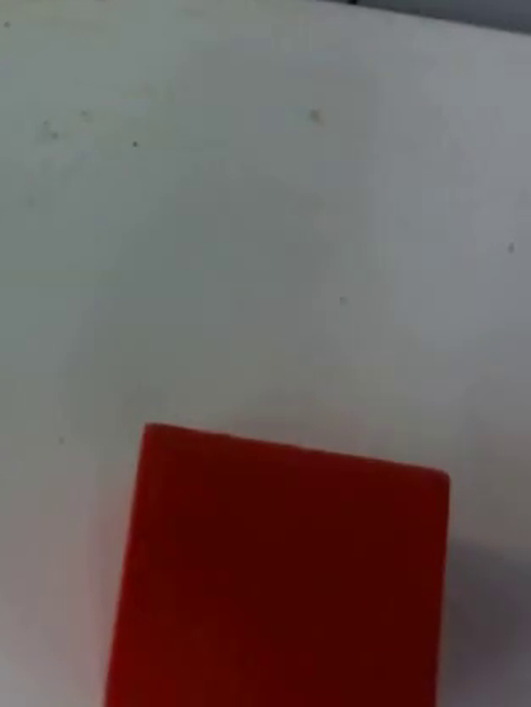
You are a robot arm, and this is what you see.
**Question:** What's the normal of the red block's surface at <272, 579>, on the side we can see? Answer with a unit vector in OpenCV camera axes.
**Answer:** (0.11, -0.31, -0.94)

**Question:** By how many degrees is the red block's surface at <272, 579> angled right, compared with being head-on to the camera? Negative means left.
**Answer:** 7

